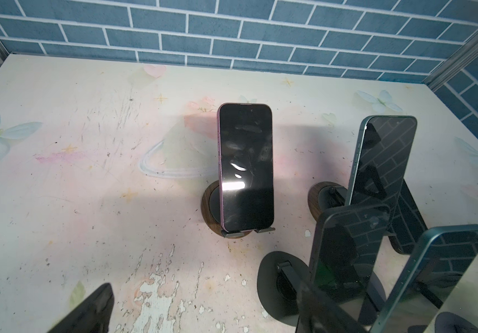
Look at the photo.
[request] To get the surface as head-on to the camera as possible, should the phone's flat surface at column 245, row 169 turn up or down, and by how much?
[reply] 0°
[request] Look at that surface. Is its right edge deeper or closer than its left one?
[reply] Deeper
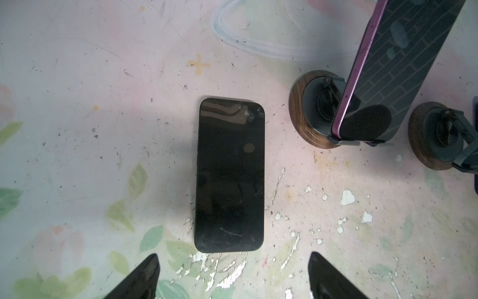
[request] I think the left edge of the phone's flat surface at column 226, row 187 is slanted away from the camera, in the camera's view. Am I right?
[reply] No
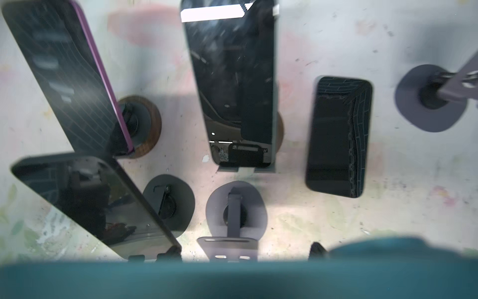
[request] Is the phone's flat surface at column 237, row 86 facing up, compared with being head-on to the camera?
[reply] No
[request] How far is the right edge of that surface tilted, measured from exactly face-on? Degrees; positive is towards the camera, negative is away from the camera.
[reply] 7
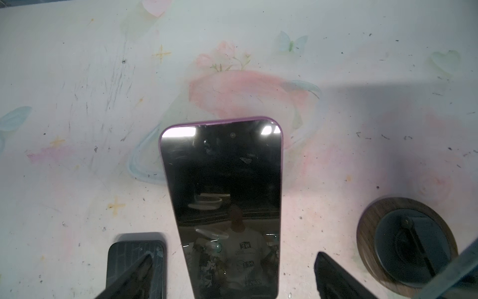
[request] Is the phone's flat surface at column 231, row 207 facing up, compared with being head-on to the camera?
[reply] No
